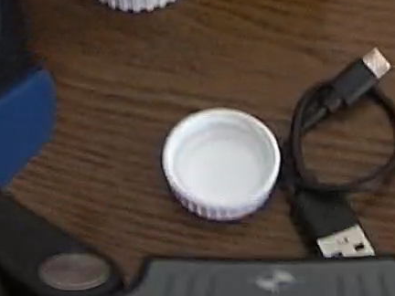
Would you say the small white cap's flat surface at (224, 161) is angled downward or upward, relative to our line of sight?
Upward.
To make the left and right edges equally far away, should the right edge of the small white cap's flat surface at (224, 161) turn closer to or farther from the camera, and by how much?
Turn it 3 degrees farther from the camera.
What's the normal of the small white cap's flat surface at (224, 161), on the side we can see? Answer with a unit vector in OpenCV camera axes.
x=-0.07, y=-0.39, z=-0.92
